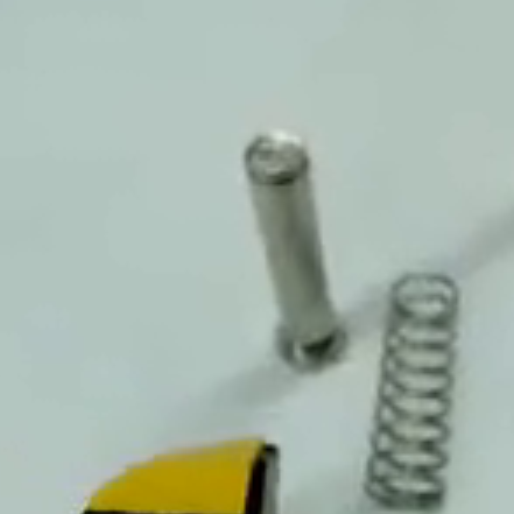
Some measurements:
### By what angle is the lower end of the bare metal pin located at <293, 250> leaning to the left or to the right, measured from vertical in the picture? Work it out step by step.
Ends: lower <317, 366>; upper <272, 133>
Result: To the right by 11°.

